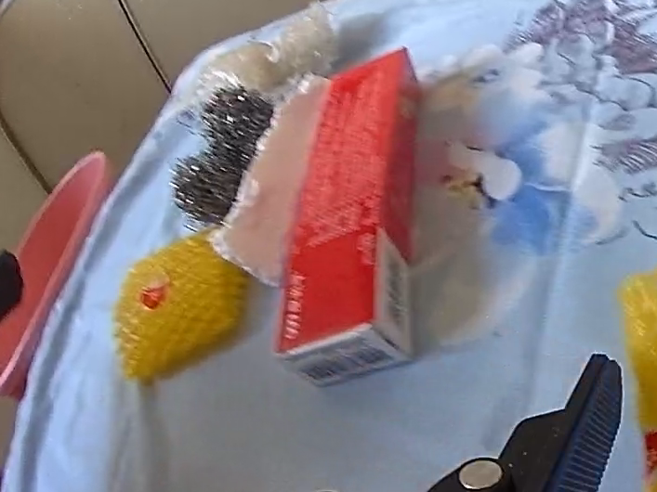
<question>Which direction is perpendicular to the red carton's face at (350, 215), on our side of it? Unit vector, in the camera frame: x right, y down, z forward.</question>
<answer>(-0.57, -0.56, -0.59)</answer>
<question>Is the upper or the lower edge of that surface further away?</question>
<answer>upper</answer>
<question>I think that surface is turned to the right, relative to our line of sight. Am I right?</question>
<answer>no</answer>
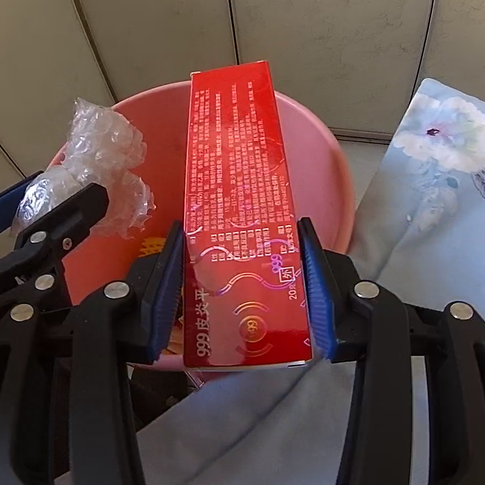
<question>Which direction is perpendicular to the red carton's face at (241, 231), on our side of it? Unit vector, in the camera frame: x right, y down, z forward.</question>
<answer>(-0.17, -0.34, -0.93)</answer>
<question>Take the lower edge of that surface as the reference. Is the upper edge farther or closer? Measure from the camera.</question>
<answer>farther</answer>
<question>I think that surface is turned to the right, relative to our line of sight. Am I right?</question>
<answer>no</answer>
